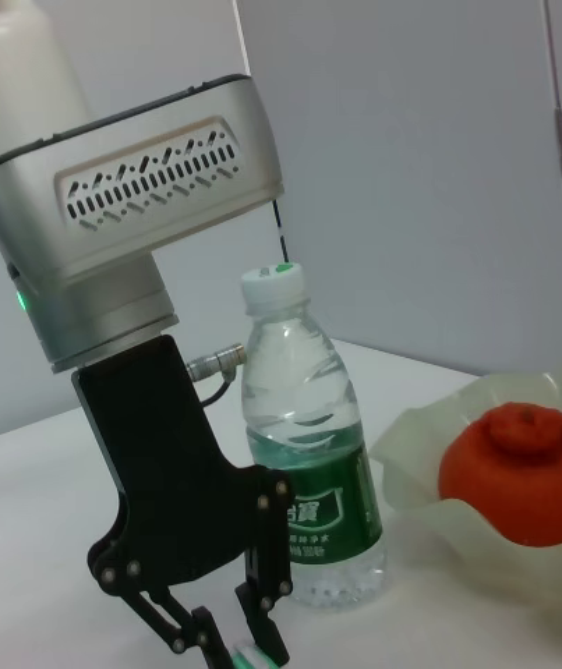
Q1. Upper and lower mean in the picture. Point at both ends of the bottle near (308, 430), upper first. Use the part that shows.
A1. (262, 267) and (358, 605)

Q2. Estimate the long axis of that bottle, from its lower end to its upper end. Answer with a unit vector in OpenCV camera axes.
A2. (-0.27, -0.95, -0.14)

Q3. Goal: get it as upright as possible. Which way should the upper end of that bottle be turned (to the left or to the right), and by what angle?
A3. turn it 4° right

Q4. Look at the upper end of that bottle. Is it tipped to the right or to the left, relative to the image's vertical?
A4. left

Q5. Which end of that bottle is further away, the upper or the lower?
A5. lower

